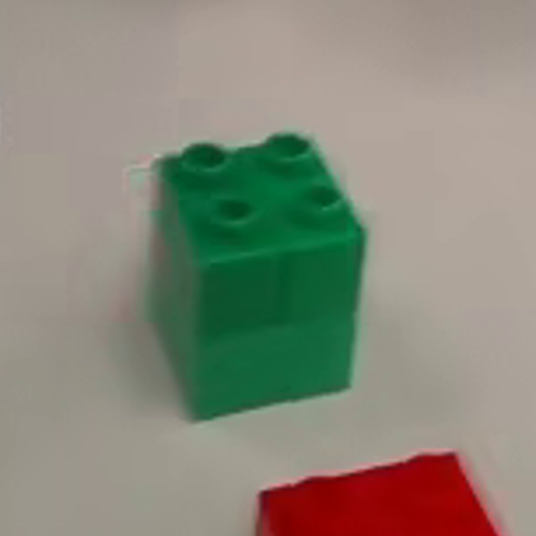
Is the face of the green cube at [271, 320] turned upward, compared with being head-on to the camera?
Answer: No
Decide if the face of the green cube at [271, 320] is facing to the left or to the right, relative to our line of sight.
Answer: To the right
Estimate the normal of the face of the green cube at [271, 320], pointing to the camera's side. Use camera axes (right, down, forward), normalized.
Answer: (0.32, 0.61, -0.73)
